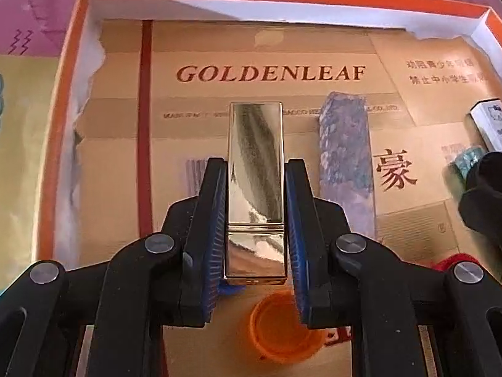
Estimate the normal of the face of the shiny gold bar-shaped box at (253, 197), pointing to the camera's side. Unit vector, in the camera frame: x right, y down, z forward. (0.06, -0.29, -0.96)
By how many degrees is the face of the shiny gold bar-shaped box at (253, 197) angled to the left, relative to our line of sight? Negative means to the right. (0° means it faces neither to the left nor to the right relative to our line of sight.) -4
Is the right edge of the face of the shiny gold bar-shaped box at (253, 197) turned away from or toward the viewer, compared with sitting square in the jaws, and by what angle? away from the viewer by 4°
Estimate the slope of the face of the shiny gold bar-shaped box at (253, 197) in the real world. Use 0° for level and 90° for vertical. 10°
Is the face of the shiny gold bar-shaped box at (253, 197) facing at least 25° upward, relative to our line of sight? no
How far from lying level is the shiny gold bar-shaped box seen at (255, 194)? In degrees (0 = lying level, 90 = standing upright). 8°
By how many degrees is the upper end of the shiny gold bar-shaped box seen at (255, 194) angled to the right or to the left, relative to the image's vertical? to the right by 1°
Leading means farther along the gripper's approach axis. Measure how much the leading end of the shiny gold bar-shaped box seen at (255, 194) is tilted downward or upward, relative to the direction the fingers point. upward by 40°
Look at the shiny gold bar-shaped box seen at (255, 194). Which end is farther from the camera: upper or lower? the upper end
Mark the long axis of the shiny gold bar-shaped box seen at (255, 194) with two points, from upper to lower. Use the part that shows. (257, 102) and (254, 285)
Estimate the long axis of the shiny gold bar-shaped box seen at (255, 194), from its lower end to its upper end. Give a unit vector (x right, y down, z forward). (0.02, -0.96, 0.29)
